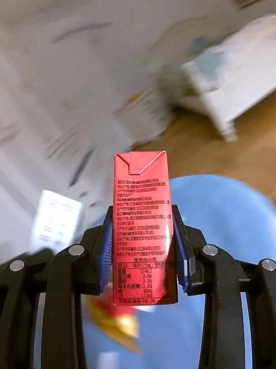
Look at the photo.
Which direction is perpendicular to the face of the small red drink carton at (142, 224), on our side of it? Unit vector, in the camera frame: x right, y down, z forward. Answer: [-0.10, -0.33, -0.94]
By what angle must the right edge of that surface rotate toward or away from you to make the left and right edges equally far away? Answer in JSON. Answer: {"turn": "away", "degrees": 5}
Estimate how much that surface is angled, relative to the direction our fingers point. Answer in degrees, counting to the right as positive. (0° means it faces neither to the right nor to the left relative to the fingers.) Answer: -7
